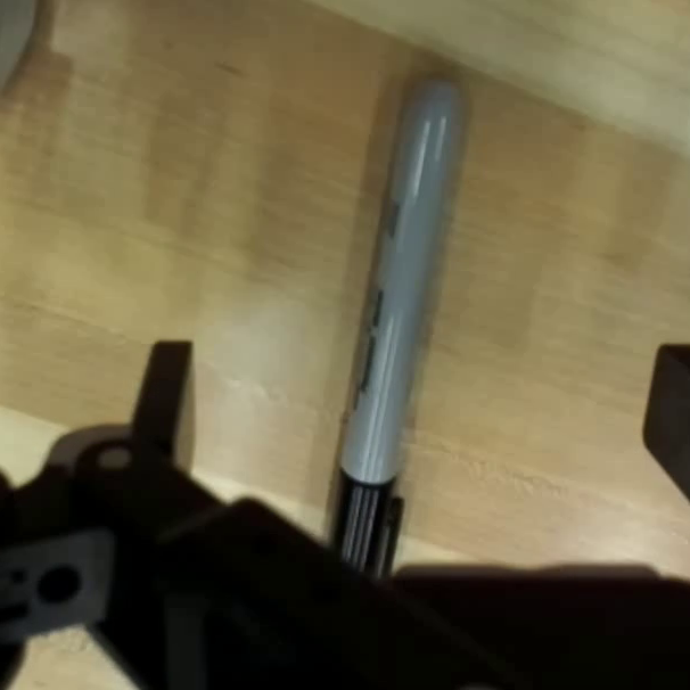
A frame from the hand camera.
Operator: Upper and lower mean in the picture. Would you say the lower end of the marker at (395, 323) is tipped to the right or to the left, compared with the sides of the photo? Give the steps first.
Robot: Ends: lower (349, 569); upper (439, 80)
Result: Left
